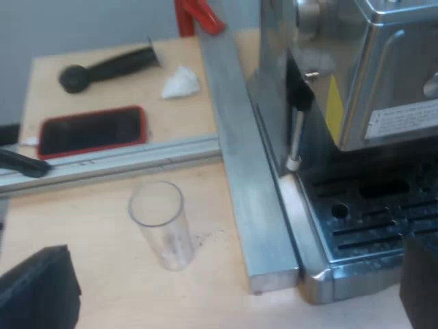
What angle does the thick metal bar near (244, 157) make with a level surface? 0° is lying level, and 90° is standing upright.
0°

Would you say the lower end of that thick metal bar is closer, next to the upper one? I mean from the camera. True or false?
true

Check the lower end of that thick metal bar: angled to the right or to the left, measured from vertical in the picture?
to the right

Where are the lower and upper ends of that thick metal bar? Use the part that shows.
(277, 289) and (210, 22)

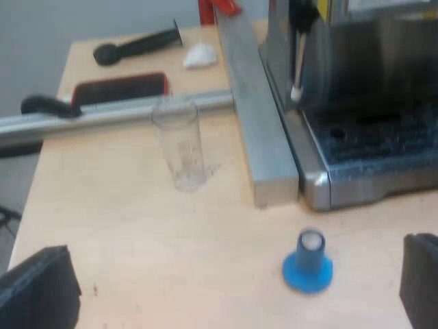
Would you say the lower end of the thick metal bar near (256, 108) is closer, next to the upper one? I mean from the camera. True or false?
true

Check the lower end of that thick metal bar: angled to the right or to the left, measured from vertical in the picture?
to the right

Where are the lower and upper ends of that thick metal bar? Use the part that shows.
(282, 203) and (229, 6)

